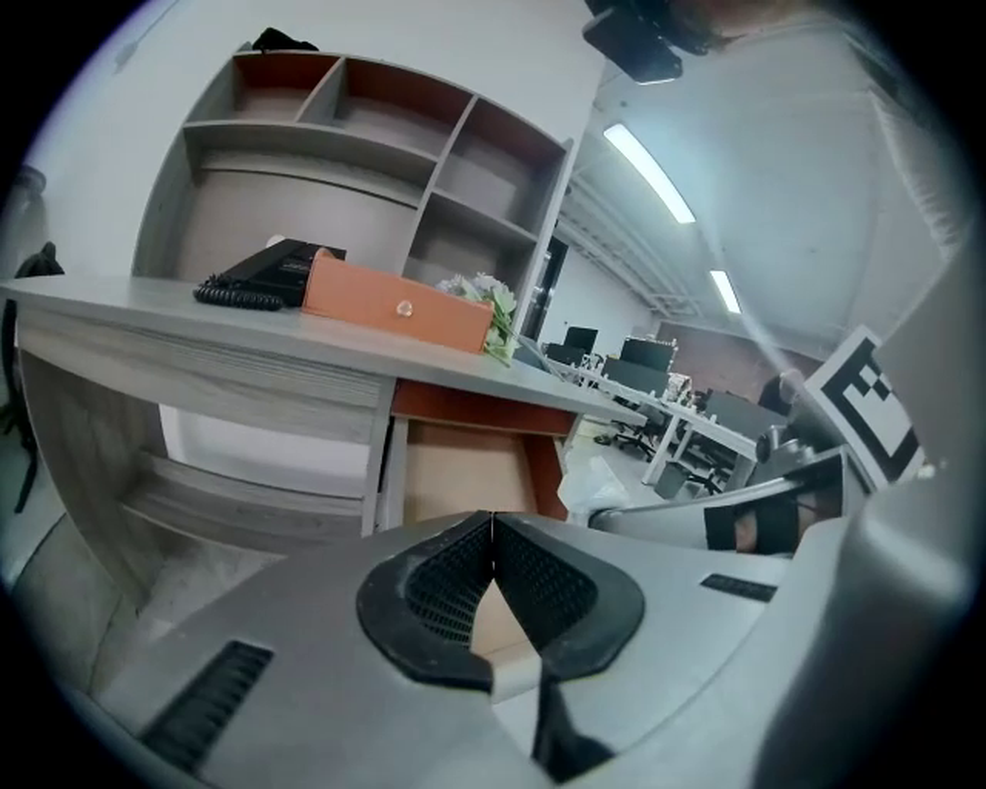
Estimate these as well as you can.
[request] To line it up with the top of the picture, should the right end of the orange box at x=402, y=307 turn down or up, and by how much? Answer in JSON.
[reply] {"turn": "up", "degrees": 16}
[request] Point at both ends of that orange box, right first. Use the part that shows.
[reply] x=486, y=334 and x=307, y=282
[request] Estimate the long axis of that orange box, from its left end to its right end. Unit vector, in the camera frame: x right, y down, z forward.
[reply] [0.86, 0.18, 0.48]
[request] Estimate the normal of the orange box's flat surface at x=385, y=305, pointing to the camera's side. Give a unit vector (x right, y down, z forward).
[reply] [0.42, 0.30, -0.86]
